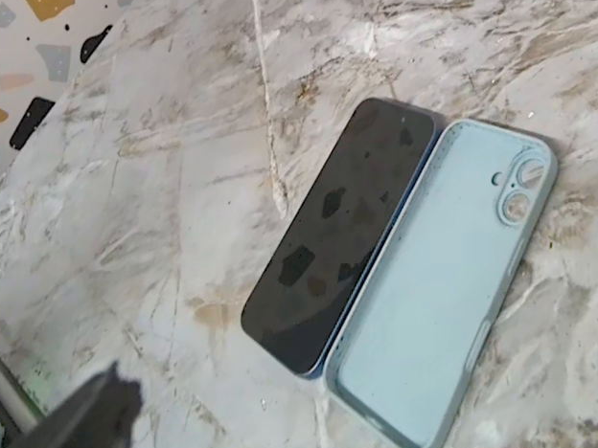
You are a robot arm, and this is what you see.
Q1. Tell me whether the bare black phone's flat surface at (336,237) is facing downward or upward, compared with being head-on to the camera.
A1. upward

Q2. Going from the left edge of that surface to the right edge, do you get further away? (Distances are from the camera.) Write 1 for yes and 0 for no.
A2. 0

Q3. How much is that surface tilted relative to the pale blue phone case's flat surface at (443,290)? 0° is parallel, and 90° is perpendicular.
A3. 1°

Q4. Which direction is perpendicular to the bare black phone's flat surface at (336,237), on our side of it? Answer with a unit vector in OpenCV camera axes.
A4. x=-0.63, y=-0.39, z=-0.67

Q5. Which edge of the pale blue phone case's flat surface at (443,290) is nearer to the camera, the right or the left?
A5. the right edge

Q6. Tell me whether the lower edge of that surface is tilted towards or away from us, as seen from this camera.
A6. towards us

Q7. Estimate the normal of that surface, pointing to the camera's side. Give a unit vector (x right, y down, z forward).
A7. x=-0.62, y=-0.40, z=-0.67

